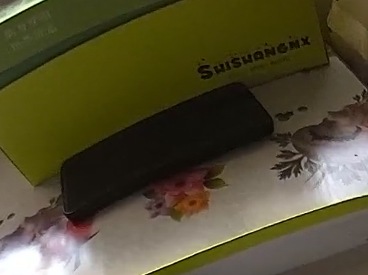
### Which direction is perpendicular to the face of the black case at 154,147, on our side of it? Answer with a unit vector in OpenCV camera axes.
x=-0.35, y=-0.74, z=-0.57

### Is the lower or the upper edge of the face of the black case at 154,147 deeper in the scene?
the upper edge

